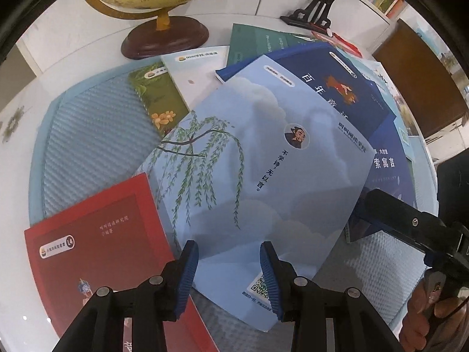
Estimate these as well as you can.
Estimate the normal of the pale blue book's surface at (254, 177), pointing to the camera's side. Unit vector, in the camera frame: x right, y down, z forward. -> (0.11, -0.21, -0.97)
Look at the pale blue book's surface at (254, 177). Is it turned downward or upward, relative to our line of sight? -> Up.
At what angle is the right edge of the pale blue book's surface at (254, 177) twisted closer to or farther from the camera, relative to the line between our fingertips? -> 4° farther.
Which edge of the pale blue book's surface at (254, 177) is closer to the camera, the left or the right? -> Left.
